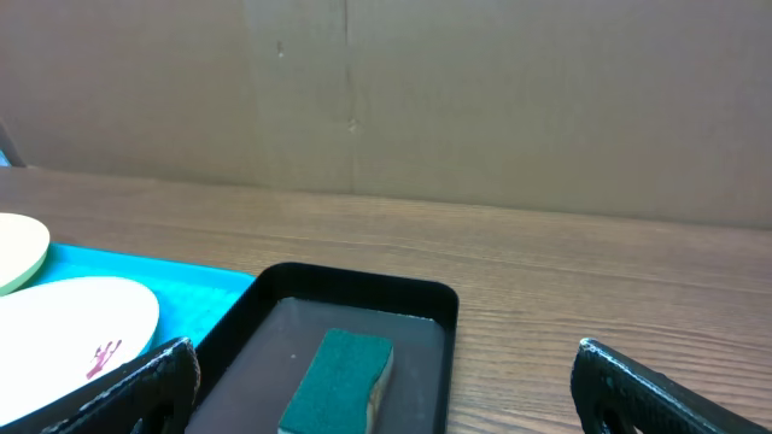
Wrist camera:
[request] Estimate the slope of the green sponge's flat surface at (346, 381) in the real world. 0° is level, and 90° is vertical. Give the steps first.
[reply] Normal (right, down, forward): (0.02, -0.89, -0.45)
Up: (0.01, -0.90, -0.43)
Result: 1°.
